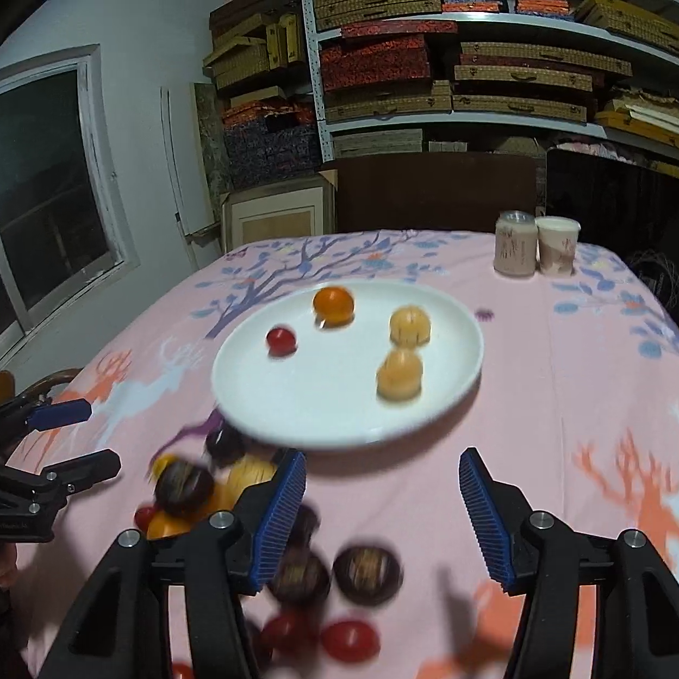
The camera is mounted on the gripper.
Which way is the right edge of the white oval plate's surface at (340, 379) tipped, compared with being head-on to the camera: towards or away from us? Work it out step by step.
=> Normal (right, down, forward): x=-0.16, y=-0.83, z=-0.54
Result: towards us
